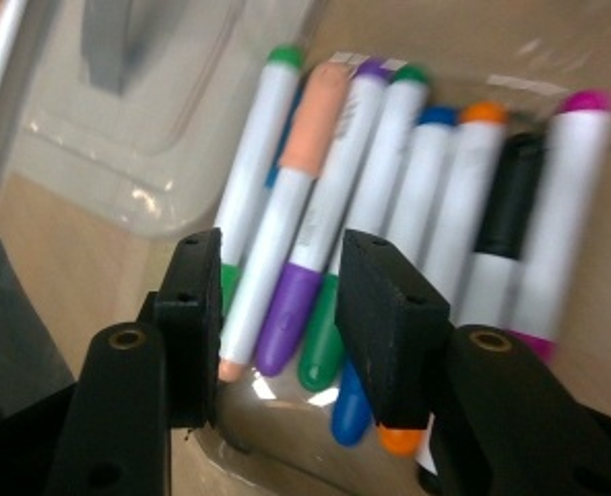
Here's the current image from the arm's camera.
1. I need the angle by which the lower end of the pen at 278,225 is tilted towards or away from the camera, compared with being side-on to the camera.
3 degrees towards
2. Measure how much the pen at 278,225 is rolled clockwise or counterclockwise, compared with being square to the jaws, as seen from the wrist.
19 degrees clockwise
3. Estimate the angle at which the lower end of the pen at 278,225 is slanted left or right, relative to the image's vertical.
19 degrees left
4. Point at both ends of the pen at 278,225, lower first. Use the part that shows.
224,380 and 335,61
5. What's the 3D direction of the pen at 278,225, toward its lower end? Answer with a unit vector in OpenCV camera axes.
(-0.33, 0.94, -0.02)
